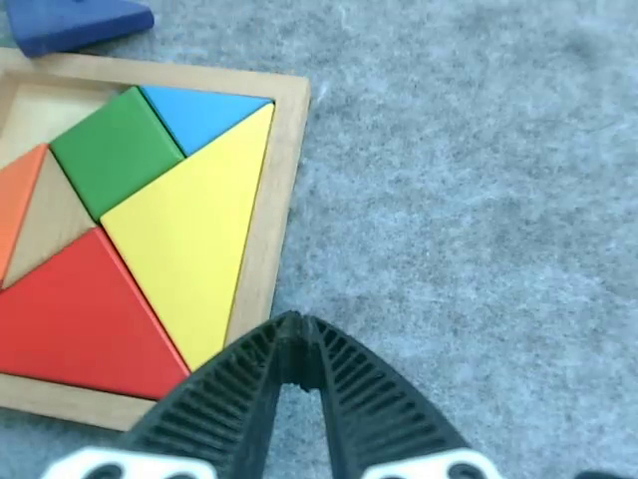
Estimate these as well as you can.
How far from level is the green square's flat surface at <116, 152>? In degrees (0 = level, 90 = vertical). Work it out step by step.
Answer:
Normal (right, down, forward): (-0.05, -0.22, -0.98)
Up: (-0.09, -0.23, -0.97)
Result: 2°
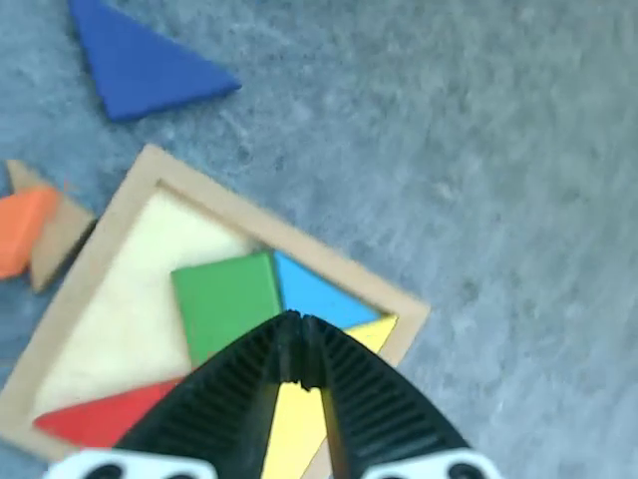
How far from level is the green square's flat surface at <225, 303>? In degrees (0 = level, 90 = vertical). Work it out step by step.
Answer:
Normal (right, down, forward): (0.07, 0.09, -0.99)
Up: (0.09, 0.07, -0.99)
Result: 1°
